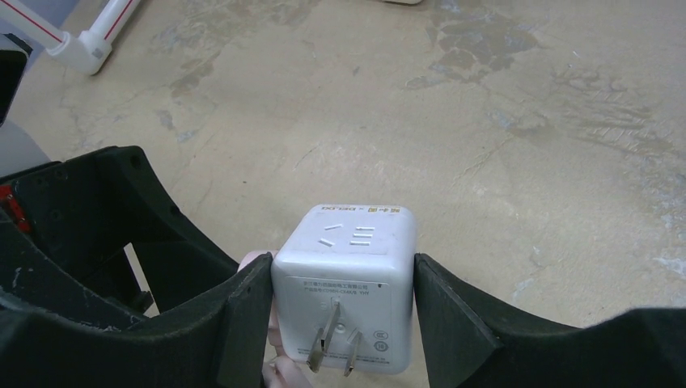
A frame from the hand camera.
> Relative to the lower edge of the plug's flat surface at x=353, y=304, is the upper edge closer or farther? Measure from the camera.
closer
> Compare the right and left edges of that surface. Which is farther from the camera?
the left edge
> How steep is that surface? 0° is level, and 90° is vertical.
38 degrees
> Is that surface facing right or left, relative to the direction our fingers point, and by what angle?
11 degrees left
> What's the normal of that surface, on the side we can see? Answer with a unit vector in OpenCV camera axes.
x=-0.19, y=0.31, z=-0.93
